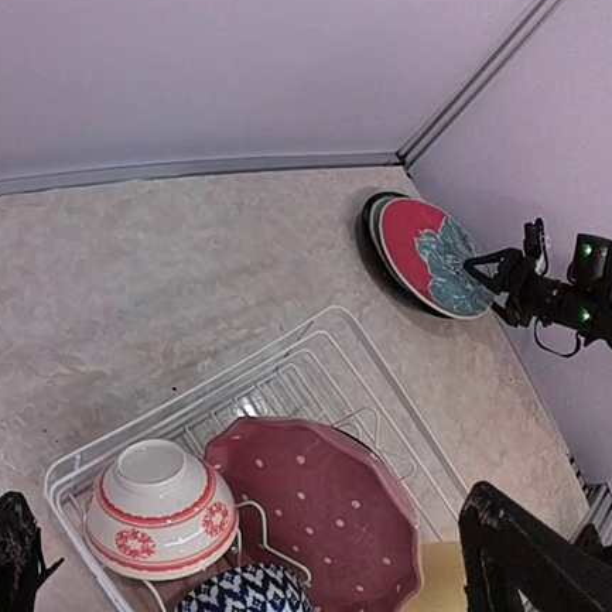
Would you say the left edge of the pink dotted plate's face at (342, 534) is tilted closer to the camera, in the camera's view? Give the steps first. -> Normal (right, down, forward): (-0.43, 0.28, -0.86)
Result: no
